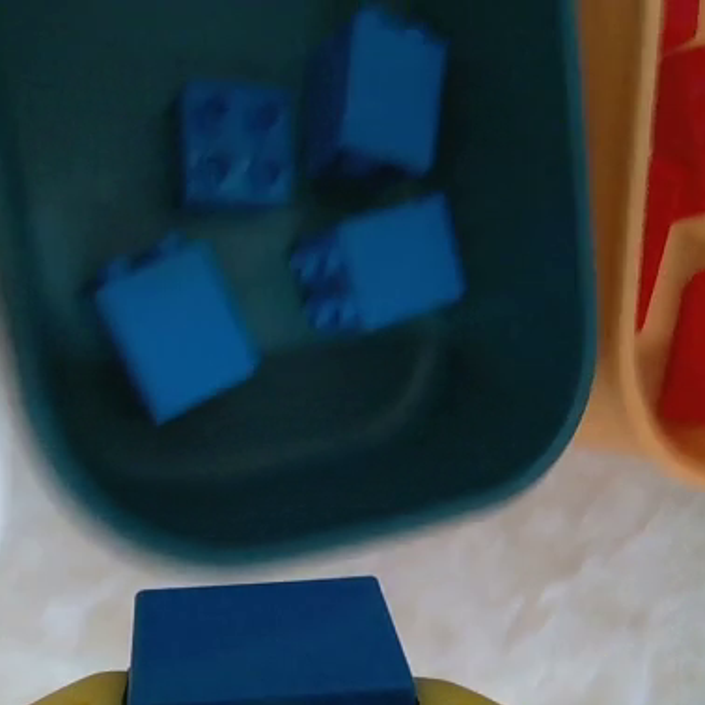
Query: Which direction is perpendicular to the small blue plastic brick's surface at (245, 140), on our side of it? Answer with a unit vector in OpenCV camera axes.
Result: [0.48, -0.04, -0.88]
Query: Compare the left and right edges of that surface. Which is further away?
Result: Right.
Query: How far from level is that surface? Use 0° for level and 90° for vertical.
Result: 1°.
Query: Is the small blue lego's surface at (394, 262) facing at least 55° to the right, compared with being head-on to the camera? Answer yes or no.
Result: No.
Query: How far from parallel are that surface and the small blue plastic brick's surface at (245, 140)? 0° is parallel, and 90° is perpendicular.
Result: 1°.
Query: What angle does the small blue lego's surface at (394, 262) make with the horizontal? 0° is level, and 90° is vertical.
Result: 1°.
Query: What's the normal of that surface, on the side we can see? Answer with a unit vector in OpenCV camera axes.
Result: [0.49, -0.04, -0.87]
